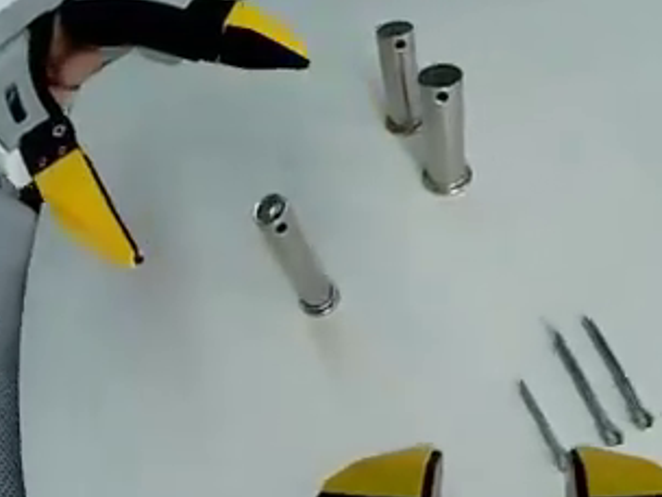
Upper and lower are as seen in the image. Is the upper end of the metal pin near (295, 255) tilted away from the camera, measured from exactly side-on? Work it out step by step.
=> Ends: upper (265, 197); lower (328, 313)
Axis, lower to upper (right, down, forward): [-0.25, -0.56, -0.79]
Result: nope
